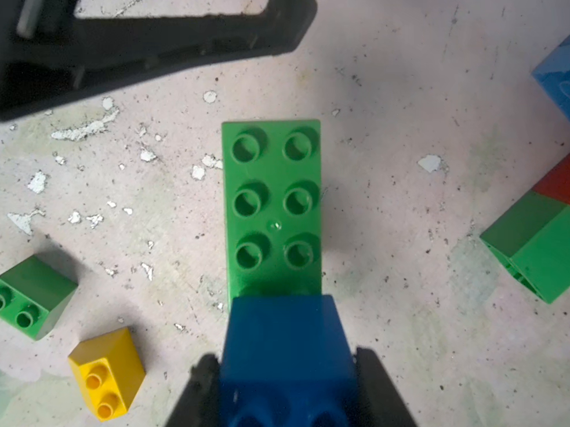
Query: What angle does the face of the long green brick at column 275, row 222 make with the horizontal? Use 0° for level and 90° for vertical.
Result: 3°
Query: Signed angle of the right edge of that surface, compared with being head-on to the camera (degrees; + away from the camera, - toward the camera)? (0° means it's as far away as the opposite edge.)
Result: 1
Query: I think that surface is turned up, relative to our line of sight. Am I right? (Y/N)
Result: N
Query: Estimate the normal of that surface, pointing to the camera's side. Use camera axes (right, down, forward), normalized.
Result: (0.05, 0.22, -0.97)
